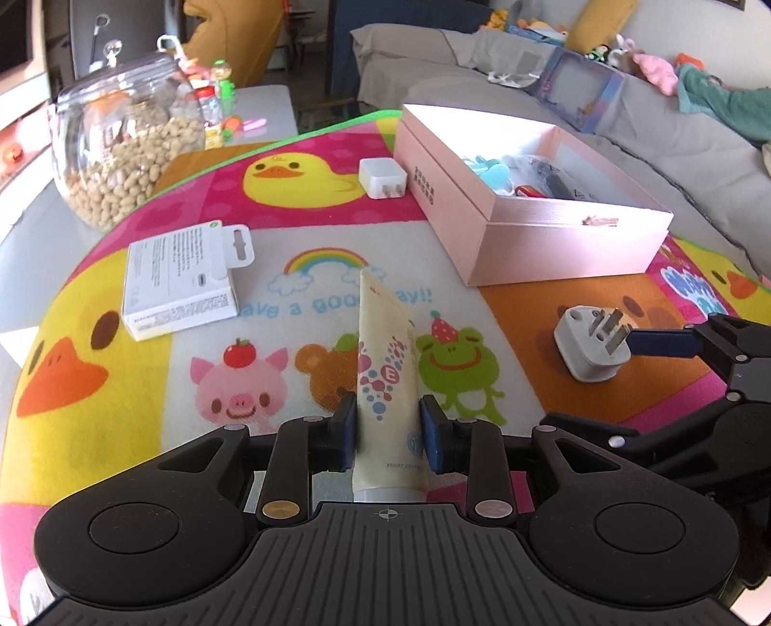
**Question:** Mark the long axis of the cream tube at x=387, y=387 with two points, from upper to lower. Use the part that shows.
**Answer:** x=383, y=270 and x=391, y=503

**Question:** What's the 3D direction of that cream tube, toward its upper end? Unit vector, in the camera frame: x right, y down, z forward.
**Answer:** [-0.02, -0.68, 0.73]

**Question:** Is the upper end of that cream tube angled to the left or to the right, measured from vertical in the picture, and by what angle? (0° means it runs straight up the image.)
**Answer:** 2° left

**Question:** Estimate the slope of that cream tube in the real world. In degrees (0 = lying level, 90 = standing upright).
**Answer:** 4°

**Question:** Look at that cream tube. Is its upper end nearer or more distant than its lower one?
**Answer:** More distant

